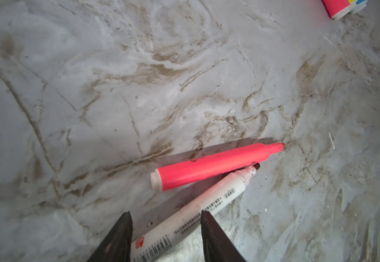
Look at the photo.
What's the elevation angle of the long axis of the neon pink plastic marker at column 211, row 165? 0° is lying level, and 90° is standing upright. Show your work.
Ends: right column 284, row 144; left column 151, row 183
Axis, left to right (right, down, forward): (0.90, -0.17, 0.41)
Up: (0.37, -0.15, -0.92)
Result: 1 degree
